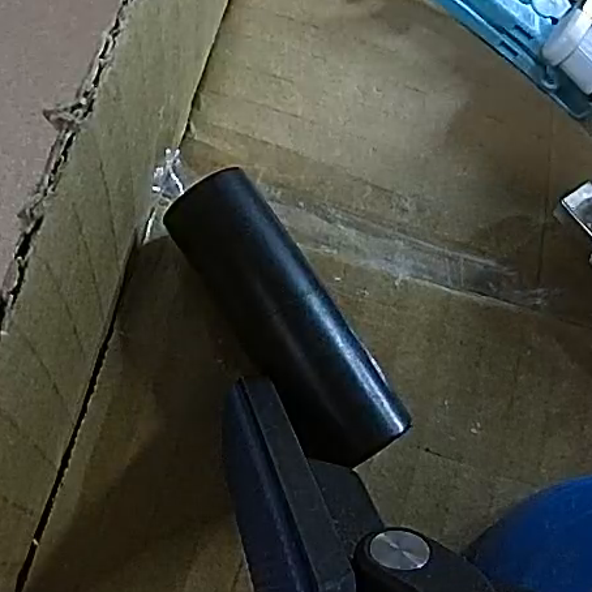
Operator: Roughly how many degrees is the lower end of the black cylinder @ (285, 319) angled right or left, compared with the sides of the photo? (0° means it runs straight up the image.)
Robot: right by 33 deg
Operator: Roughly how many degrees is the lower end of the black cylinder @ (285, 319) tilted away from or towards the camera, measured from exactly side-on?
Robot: towards the camera by 7 deg
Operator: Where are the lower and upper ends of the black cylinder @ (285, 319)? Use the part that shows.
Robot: (371, 455) and (196, 183)
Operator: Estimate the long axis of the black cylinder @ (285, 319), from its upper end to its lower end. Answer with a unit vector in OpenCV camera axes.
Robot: x=0.54, y=0.83, z=-0.14
